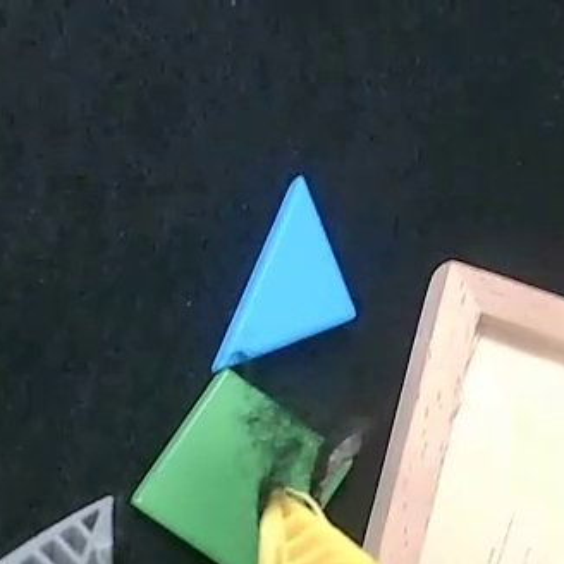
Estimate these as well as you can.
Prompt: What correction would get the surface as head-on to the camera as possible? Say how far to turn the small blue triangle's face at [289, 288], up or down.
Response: turn it down by 10°

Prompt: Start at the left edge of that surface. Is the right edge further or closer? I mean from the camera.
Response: further

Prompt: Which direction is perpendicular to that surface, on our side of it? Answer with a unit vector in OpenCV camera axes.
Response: x=0.26, y=-0.17, z=-0.95

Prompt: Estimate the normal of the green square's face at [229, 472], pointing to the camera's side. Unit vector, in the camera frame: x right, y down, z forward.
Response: x=0.26, y=-0.20, z=-0.95

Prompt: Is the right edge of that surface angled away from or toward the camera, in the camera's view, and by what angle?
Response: away by 11°

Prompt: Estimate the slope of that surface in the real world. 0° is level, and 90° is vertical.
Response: 1°

